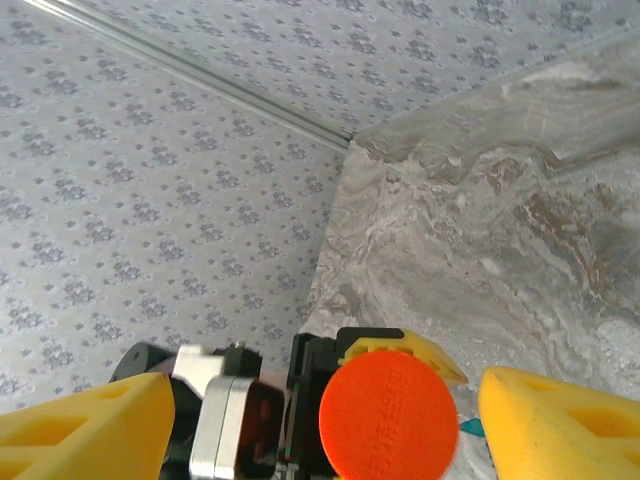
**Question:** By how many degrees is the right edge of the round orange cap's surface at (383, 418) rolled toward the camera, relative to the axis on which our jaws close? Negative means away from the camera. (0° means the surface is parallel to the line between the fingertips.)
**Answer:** 6

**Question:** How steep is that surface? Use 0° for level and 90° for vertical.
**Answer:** 51 degrees

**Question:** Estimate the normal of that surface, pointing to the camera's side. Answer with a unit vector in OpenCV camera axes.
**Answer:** (-0.12, -0.48, -0.87)

